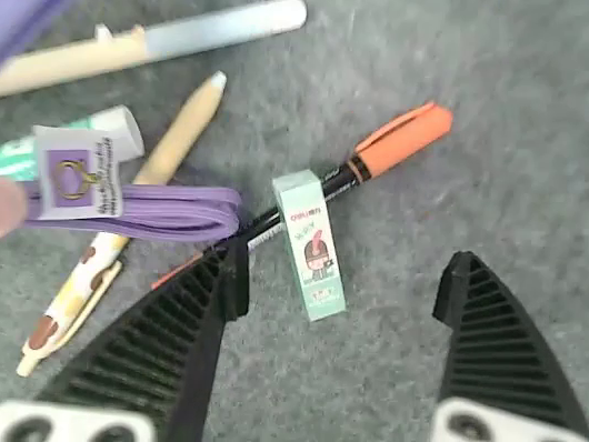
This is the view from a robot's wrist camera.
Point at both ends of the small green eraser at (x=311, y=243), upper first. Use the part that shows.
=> (x=295, y=172) and (x=328, y=317)
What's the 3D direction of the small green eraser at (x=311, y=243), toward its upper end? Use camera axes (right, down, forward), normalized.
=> x=-0.22, y=-0.92, z=-0.34
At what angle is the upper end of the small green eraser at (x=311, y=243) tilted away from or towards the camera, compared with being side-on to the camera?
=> 23° towards the camera.
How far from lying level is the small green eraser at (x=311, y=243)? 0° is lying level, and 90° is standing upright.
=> 11°.
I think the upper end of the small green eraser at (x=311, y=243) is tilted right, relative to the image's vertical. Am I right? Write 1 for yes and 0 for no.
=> 0
